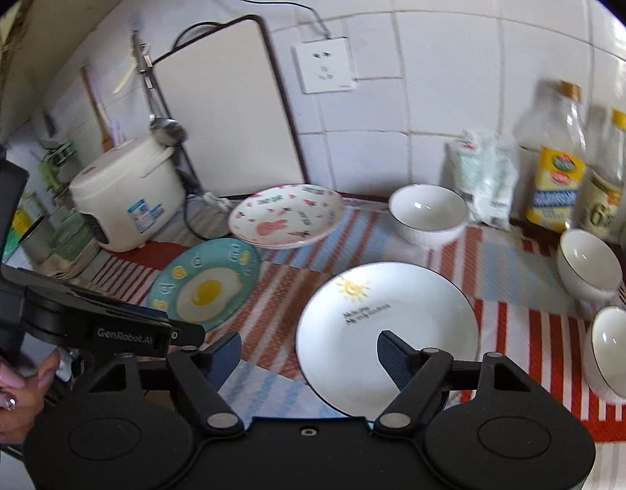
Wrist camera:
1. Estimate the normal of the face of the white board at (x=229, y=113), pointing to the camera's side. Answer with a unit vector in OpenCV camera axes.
(-0.31, 0.65, -0.70)
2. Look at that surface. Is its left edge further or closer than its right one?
Further.
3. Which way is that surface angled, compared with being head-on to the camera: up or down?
Down.
